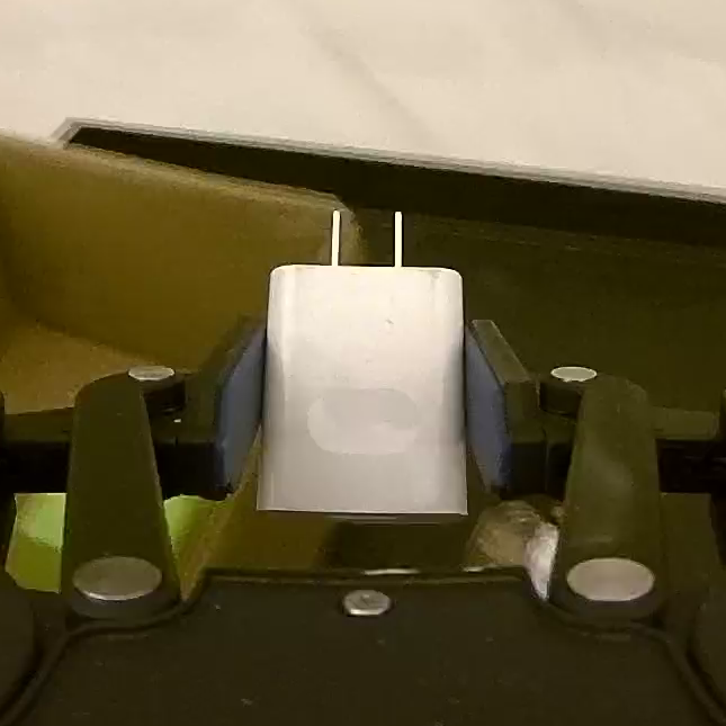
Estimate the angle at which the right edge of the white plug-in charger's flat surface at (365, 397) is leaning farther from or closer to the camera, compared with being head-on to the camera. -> 2° closer
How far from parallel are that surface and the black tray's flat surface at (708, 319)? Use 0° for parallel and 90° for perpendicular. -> 31°
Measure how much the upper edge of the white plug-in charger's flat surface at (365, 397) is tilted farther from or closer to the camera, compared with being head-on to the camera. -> 5° farther
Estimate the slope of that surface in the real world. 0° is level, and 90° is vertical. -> 34°
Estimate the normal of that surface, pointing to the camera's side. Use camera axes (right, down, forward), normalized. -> (-0.03, -0.13, -0.99)
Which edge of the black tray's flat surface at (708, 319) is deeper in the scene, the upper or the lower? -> upper
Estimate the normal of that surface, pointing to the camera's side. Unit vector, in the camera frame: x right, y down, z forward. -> (-0.04, -0.63, -0.78)
